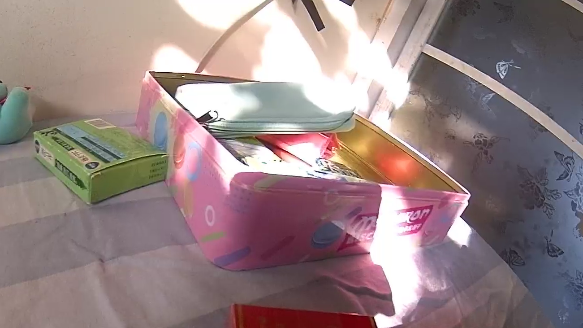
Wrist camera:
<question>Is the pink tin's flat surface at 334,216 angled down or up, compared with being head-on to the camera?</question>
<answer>down</answer>
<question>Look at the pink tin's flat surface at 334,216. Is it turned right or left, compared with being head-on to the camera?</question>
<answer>right</answer>
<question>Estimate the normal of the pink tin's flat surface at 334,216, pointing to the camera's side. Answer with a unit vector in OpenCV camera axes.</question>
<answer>x=0.50, y=0.48, z=-0.72</answer>
